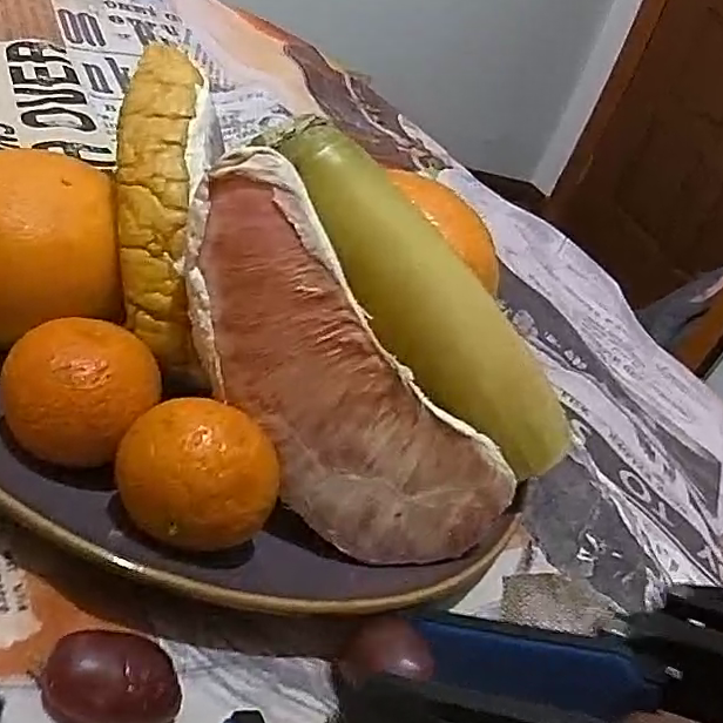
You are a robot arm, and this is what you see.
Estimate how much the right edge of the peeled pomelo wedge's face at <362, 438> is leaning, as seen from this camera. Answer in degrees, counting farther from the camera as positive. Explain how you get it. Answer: Normal (right, down, forward): (0.16, 0.19, -0.97)
Result: 10
